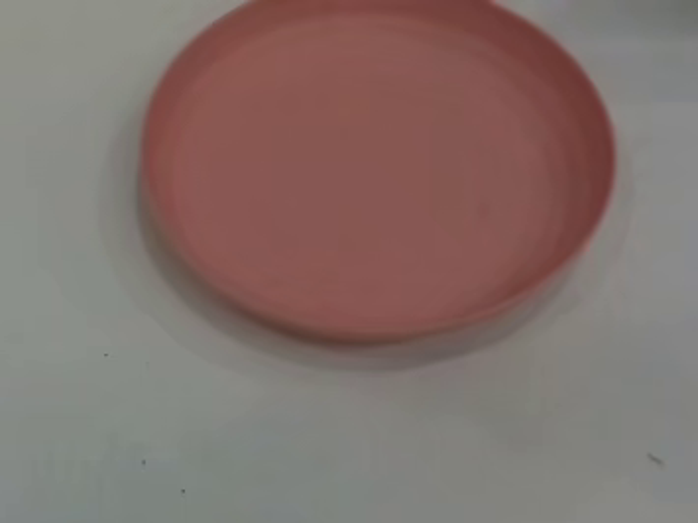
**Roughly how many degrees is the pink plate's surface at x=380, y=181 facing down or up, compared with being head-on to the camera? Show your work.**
Normal (right, down, forward): x=0.11, y=-0.60, z=-0.79
Result: up by 41°

